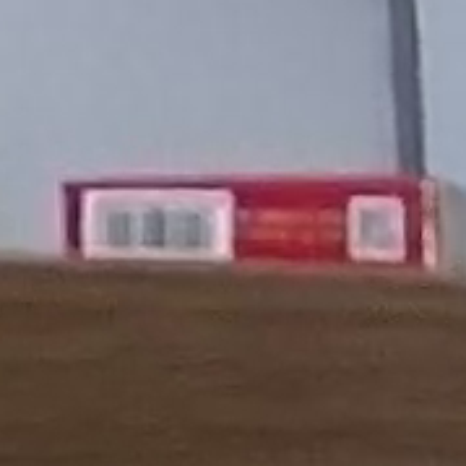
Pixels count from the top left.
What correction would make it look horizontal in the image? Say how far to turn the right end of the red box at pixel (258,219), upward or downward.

turn it upward by 1°

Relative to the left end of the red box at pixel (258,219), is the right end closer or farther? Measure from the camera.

closer

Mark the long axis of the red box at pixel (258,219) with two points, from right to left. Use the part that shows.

(451,225) and (63,216)

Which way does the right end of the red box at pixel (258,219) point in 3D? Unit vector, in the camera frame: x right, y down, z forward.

x=0.93, y=0.00, z=-0.35

